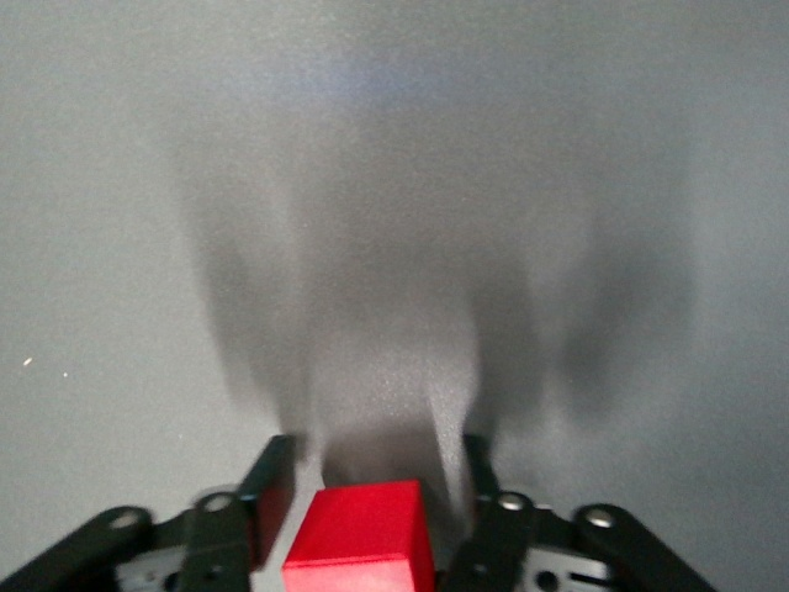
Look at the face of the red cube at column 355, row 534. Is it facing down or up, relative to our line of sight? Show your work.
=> Normal (right, down, forward): x=-0.13, y=-0.97, z=-0.18
Result: up
